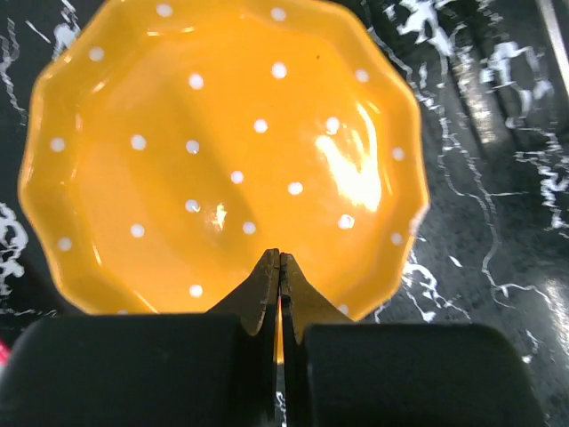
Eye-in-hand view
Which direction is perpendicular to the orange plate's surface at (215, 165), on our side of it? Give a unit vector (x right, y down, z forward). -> (0.08, 0.24, -0.97)
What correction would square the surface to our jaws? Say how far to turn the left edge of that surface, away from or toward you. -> Turn it 4 degrees away from me.
